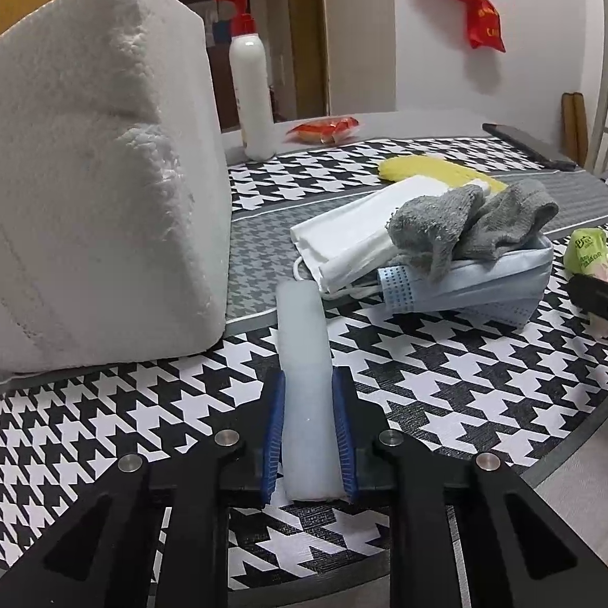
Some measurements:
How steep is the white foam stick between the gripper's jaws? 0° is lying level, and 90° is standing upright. 2 degrees
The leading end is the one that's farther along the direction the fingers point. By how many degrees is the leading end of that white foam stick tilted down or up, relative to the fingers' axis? up by 30 degrees
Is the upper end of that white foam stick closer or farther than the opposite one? farther
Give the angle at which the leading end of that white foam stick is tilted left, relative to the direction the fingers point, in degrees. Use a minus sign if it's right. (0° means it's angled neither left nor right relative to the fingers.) 4
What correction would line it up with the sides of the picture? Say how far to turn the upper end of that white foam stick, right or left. turn it right by 4 degrees
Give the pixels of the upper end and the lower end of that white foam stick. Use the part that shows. (299, 279) and (314, 500)
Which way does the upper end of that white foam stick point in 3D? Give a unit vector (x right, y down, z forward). (-0.05, -0.74, 0.67)
